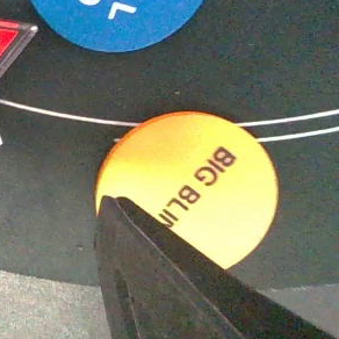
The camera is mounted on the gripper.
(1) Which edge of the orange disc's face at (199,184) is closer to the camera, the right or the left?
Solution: the left edge
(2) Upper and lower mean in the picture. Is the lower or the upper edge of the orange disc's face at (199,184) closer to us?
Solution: the upper edge
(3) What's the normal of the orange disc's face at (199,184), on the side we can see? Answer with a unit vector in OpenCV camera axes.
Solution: [0.34, 0.32, -0.89]
